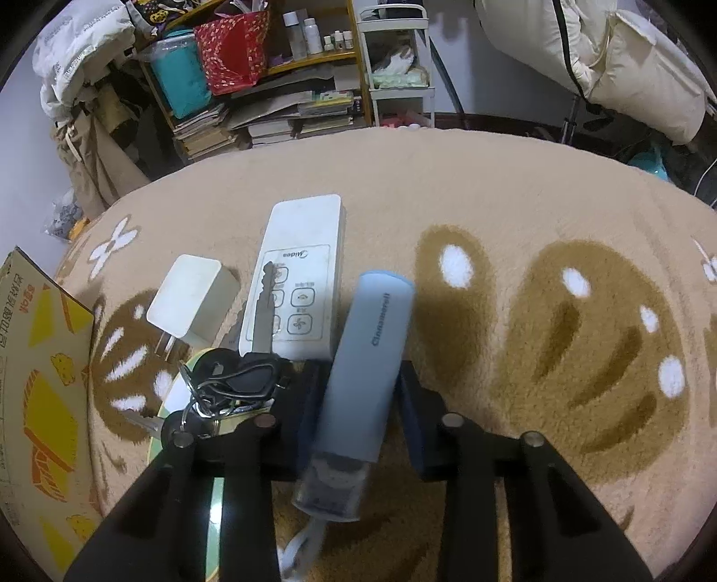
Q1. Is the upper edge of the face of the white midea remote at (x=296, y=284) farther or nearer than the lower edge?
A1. farther

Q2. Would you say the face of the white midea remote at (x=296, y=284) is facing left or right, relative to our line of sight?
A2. left

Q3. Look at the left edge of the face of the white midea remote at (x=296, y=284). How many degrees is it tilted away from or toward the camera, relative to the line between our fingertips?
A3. away by 8°

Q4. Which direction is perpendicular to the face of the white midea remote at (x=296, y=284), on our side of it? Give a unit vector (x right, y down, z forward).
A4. (-0.13, -0.50, -0.86)

